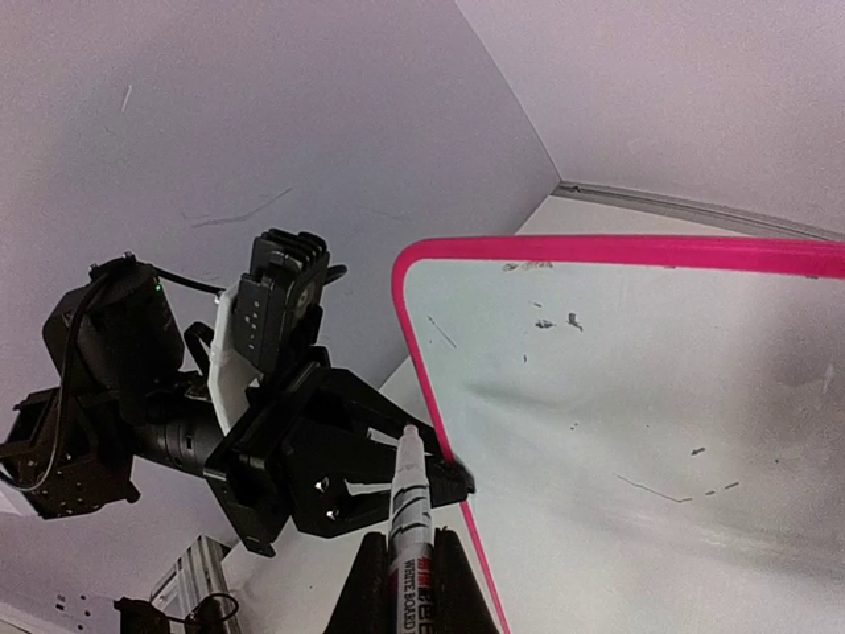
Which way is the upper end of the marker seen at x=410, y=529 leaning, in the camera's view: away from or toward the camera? away
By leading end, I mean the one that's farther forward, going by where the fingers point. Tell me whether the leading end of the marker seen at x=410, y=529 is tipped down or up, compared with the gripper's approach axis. down
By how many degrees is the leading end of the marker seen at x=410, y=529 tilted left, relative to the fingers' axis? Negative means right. 0
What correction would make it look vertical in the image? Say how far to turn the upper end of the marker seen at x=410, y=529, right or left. 0°
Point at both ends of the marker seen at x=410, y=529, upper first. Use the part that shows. x=411, y=425 and x=410, y=633
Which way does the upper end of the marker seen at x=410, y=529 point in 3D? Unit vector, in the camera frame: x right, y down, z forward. x=-0.02, y=-0.23, z=0.97
